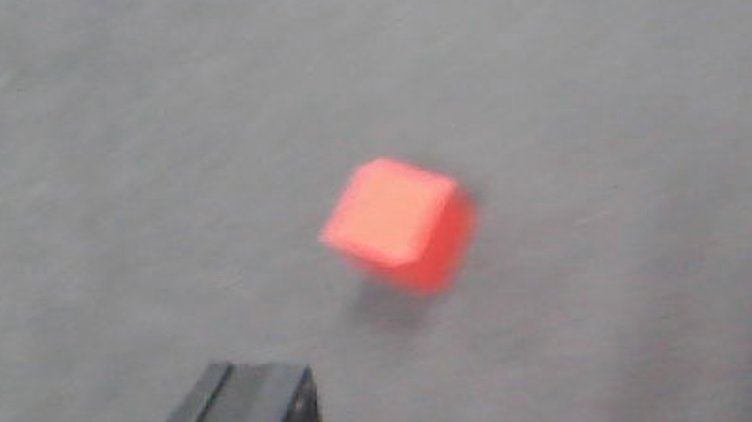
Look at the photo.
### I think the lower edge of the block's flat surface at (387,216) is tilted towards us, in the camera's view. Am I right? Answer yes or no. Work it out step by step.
Normal (right, down, forward): (-0.32, -0.44, -0.84)
Result: yes

